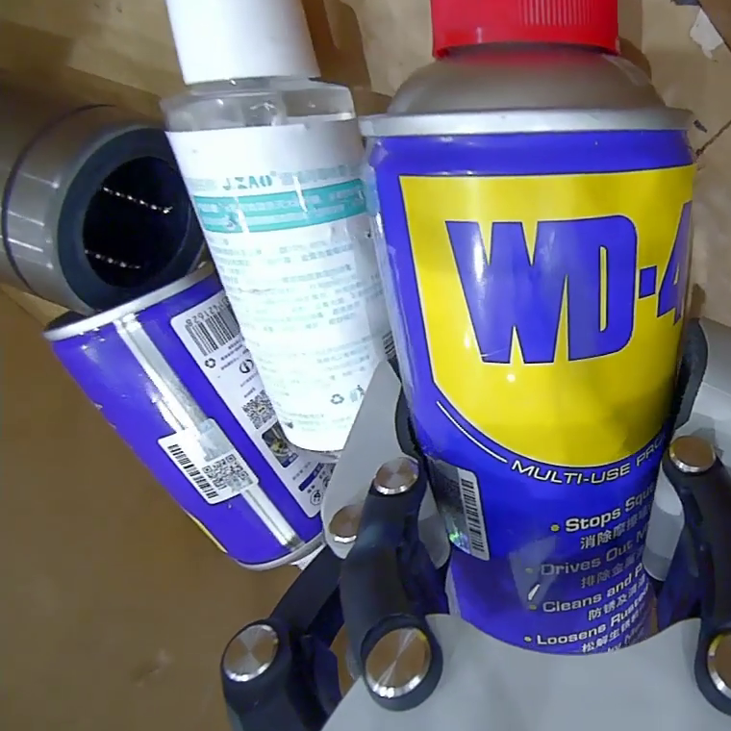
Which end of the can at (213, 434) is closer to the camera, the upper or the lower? upper
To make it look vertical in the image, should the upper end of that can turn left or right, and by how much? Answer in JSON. {"turn": "right", "degrees": 37}
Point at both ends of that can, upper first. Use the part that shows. (114, 295) and (307, 555)
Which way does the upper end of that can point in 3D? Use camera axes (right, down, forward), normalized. [-0.40, -0.84, -0.36]
